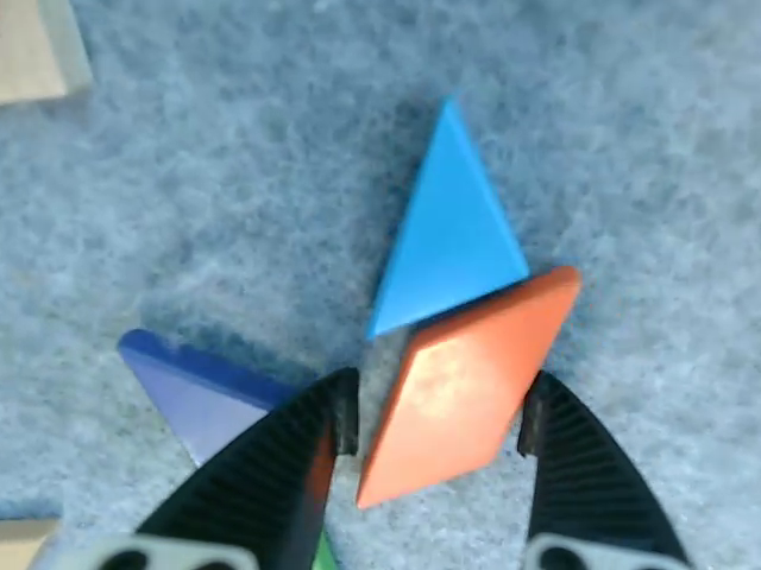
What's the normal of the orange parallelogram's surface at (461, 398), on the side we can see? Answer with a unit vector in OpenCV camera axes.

[-0.05, 0.46, -0.89]

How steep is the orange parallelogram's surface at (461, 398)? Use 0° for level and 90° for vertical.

4°

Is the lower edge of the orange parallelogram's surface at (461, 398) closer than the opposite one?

nope

